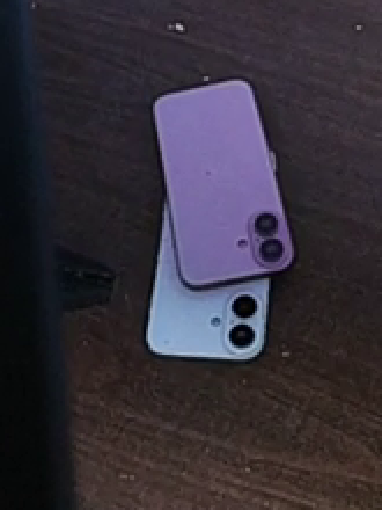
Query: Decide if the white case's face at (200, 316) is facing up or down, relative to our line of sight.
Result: Up.
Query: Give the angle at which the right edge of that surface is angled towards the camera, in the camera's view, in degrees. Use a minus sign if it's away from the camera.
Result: 6
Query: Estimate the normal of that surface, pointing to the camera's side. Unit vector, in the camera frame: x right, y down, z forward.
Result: (-0.11, -0.41, -0.91)
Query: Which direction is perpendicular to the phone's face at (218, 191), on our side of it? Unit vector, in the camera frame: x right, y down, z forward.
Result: (-0.10, -0.43, -0.90)
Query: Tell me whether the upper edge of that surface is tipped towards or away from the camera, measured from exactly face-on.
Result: Away.
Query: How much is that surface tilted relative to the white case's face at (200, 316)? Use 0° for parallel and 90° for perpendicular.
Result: 1 deg.
